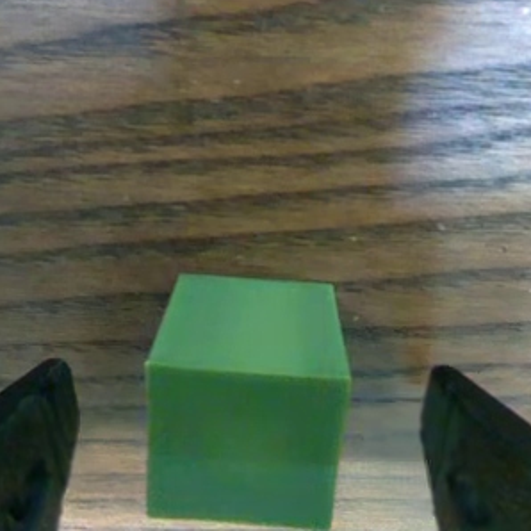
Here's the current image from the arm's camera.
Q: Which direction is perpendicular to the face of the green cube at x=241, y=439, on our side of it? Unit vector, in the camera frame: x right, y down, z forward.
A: x=-0.01, y=0.36, z=-0.93
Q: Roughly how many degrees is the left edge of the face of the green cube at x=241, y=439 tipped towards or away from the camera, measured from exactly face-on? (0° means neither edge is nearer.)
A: Away from the camera by 3°
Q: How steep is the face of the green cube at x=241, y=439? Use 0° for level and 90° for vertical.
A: 3°
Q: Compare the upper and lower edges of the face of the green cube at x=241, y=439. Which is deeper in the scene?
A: The lower edge
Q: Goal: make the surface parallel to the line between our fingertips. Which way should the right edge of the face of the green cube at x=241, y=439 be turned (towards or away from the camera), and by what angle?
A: Turn it away from the camera by 1°
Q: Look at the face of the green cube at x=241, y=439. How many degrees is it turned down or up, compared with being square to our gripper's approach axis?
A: Up by 12°
